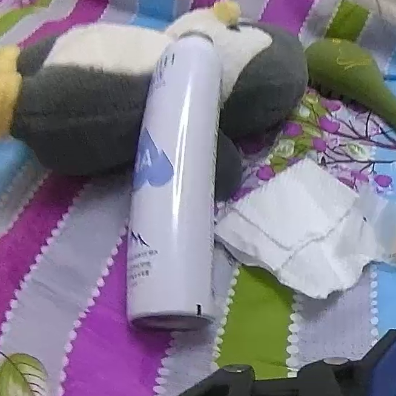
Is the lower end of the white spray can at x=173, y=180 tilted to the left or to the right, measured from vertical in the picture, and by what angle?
4° left.
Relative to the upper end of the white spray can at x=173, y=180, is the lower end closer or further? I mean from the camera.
Closer.
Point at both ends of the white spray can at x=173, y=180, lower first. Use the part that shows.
x=172, y=329 and x=195, y=33
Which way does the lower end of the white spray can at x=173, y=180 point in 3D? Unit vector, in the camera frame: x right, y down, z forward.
x=-0.02, y=0.90, z=-0.43
